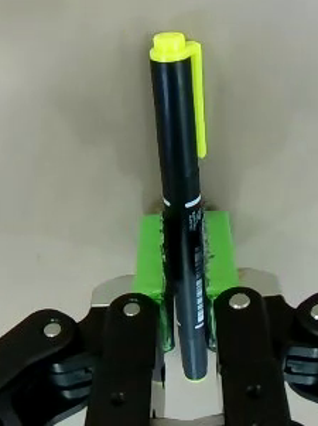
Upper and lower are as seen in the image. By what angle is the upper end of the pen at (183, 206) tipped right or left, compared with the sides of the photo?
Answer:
3 degrees left
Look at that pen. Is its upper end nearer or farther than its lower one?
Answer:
nearer
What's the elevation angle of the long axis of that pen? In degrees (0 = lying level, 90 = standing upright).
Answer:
10 degrees
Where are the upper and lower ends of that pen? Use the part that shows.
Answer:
(173, 32) and (192, 380)
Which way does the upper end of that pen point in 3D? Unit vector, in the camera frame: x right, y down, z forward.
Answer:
x=-0.07, y=-0.90, z=-0.43
